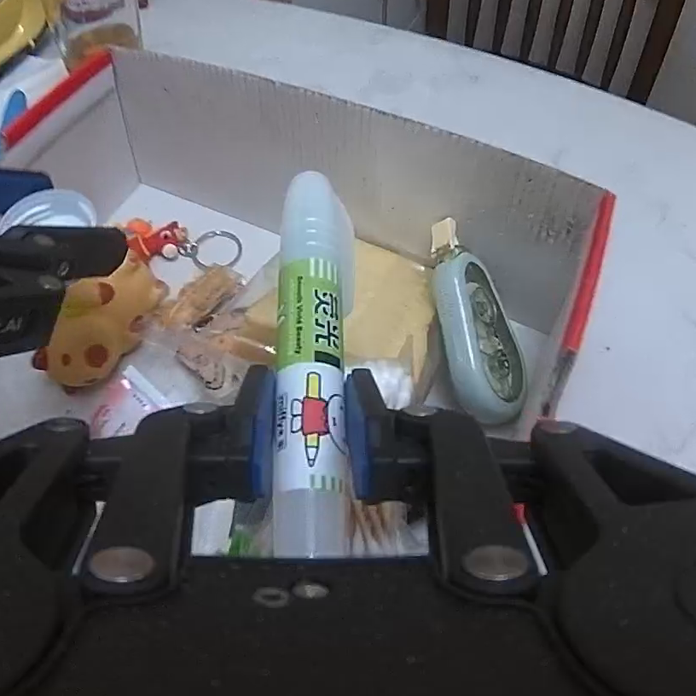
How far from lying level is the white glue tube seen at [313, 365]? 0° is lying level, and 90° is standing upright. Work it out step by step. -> Ends: upper [320, 171]; lower [306, 558]
Axis, lower to upper (right, down, forward): (-0.01, -0.79, 0.61)
Up: (0.02, -0.52, -0.85)
Result: 6°
